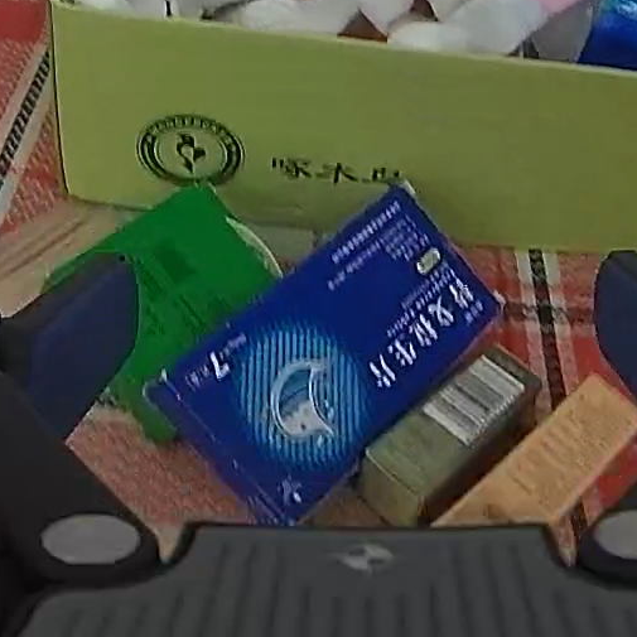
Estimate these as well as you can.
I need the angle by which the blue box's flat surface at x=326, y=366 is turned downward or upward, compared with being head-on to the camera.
upward by 15°
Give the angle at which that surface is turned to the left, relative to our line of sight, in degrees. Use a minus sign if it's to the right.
-27
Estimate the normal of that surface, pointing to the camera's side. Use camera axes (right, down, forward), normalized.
[0.44, -0.28, -0.85]
